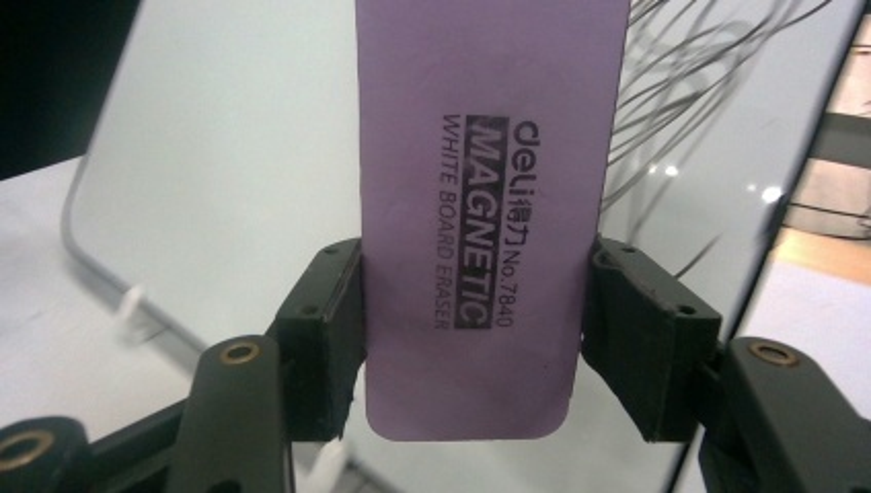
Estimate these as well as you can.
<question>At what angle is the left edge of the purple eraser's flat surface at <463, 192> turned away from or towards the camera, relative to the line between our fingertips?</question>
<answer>2° away from the camera</answer>
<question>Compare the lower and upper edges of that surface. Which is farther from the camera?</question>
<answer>the lower edge</answer>
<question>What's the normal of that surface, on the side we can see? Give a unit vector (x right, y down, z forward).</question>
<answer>(-0.03, 0.29, -0.96)</answer>
